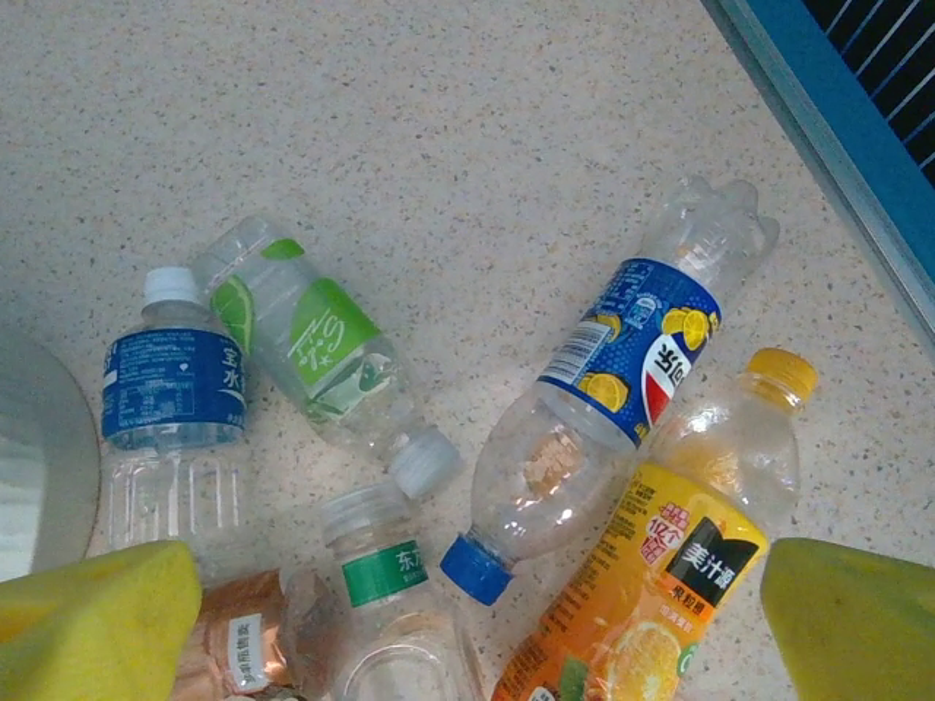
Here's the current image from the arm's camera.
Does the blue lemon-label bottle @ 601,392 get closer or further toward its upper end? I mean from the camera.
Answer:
Further
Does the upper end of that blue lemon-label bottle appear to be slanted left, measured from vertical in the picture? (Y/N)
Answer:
N
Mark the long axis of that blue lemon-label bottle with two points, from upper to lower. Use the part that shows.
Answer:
747,183 and 463,588
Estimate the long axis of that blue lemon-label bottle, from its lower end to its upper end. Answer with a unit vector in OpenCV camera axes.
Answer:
x=0.59, y=-0.79, z=0.14
